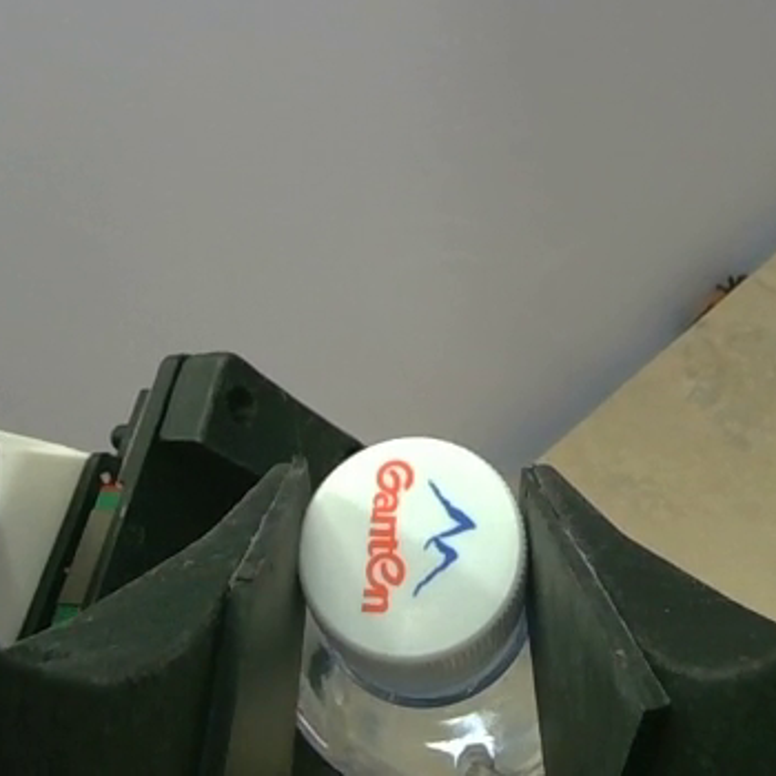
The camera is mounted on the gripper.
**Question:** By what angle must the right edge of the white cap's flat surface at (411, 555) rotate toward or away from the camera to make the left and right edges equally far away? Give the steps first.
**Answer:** Normal (right, down, forward): (-0.09, -0.48, -0.87)
Result: turn it away from the camera by 4°

